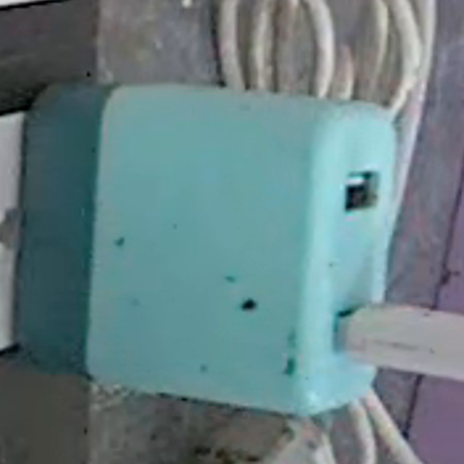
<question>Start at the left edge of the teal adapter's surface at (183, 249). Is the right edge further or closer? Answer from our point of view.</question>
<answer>Closer</answer>
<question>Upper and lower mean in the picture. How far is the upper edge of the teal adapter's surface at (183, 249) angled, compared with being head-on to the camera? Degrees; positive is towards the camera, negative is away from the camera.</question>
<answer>10</answer>
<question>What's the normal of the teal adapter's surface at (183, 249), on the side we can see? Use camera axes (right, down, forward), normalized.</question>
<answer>(-0.39, 0.15, -0.91)</answer>
